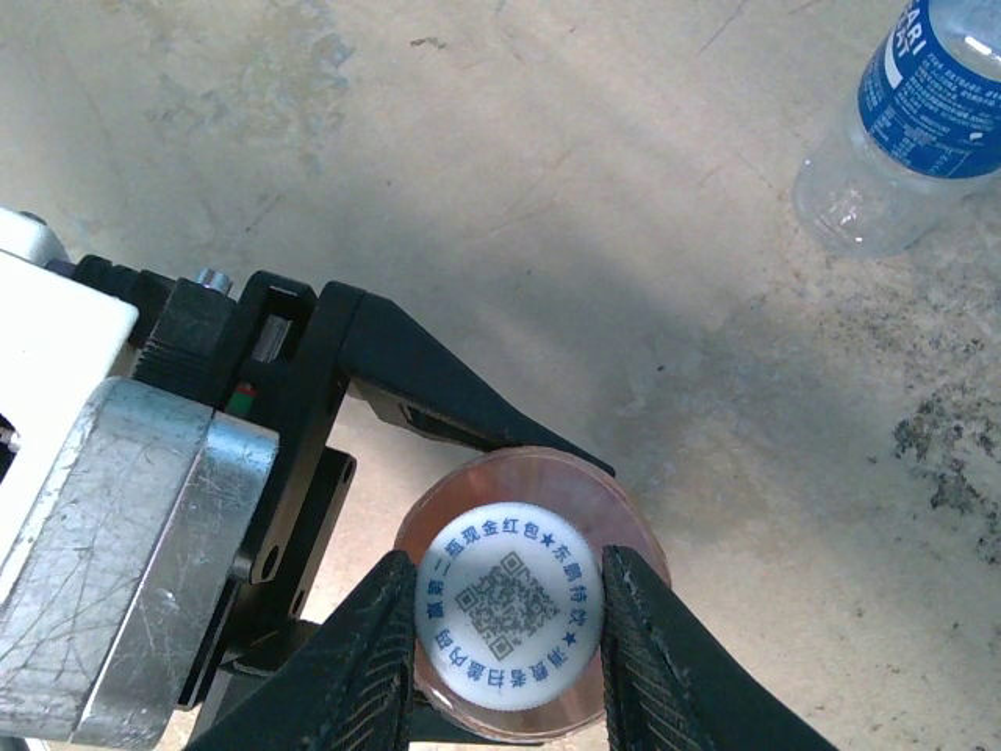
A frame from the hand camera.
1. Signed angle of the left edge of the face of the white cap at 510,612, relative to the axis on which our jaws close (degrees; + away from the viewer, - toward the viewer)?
0
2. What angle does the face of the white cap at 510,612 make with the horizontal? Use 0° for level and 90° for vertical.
6 deg.
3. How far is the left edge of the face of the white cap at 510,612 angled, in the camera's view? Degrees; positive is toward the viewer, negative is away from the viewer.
0
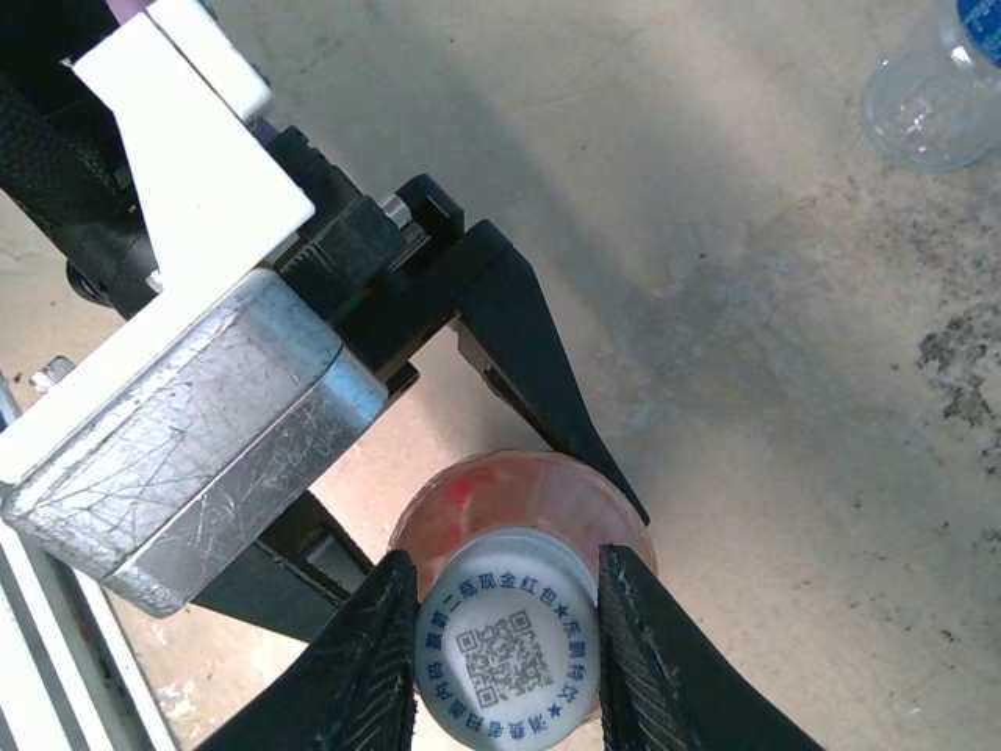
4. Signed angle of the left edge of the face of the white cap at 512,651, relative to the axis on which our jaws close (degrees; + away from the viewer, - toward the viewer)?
3
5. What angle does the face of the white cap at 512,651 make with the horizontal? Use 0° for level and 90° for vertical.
2 deg.
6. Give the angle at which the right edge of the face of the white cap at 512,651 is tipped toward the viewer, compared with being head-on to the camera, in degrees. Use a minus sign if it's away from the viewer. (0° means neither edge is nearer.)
4
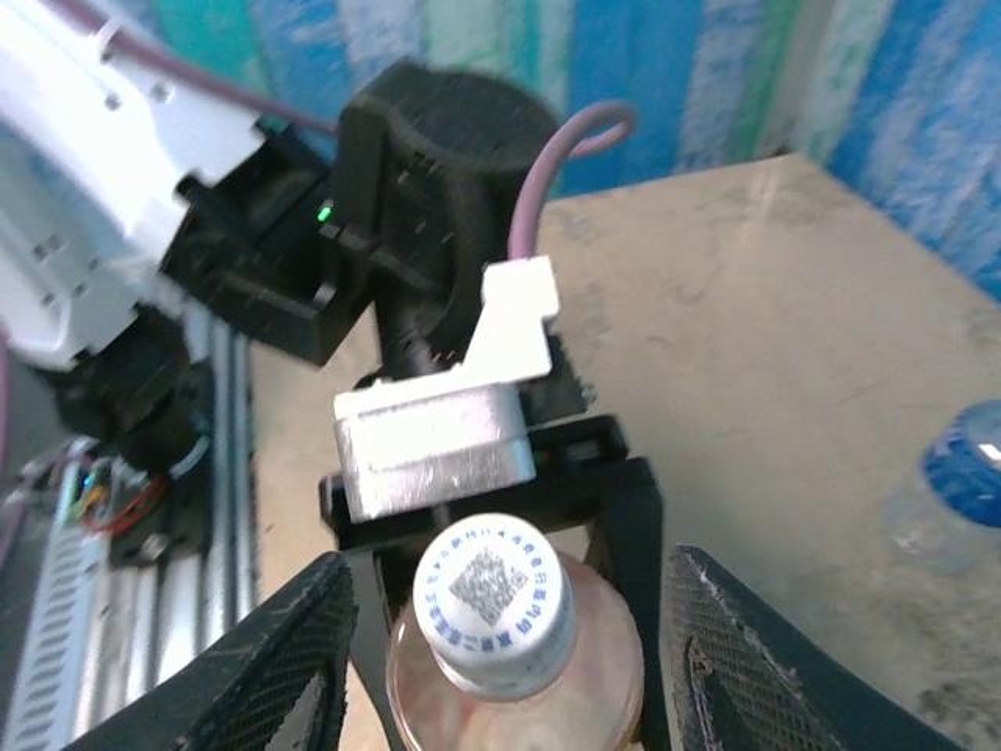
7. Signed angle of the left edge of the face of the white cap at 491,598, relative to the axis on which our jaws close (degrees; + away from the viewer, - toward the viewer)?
1
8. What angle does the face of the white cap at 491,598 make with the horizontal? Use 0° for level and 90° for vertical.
11 deg.
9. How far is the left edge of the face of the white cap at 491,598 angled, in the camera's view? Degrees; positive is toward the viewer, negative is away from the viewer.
-3
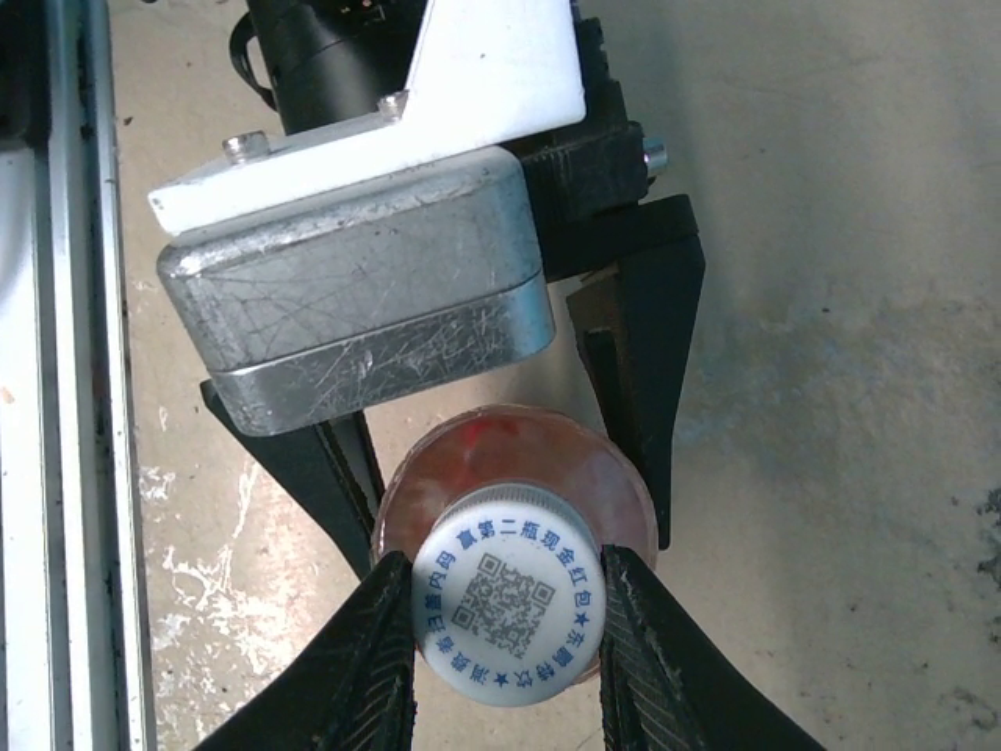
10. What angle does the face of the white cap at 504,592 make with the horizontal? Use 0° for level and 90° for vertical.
7 deg.
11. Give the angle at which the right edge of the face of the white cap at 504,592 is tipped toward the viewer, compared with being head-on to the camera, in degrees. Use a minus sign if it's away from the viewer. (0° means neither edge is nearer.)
4
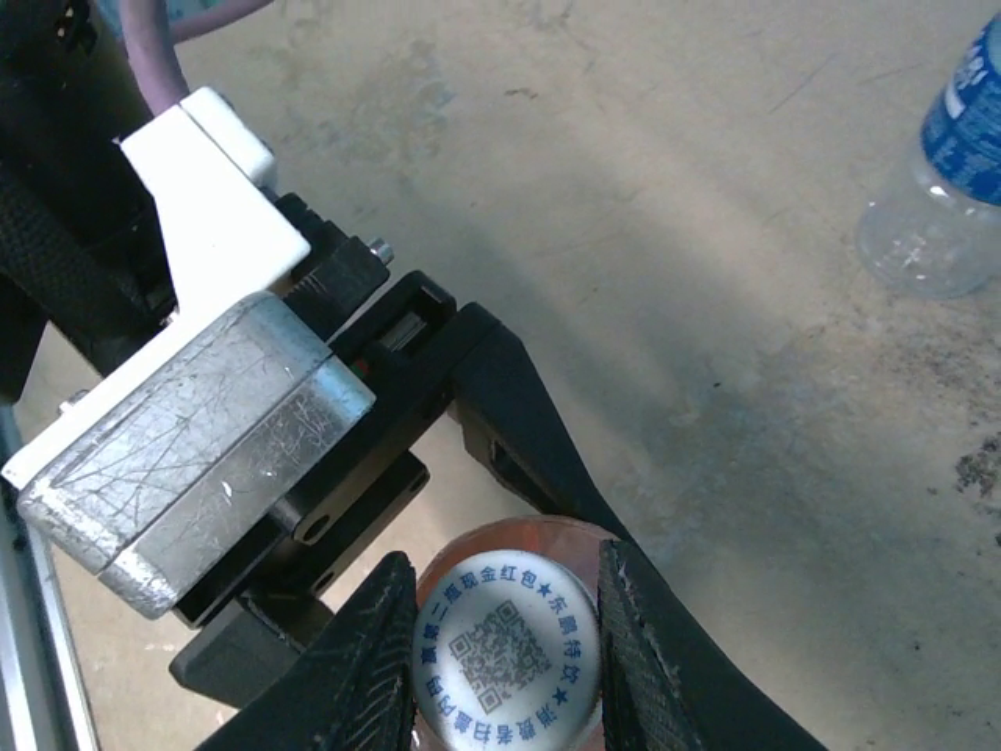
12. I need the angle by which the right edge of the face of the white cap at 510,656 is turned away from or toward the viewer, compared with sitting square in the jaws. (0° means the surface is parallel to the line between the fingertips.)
5 deg toward the viewer.
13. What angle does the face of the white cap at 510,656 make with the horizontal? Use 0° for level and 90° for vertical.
3 deg.
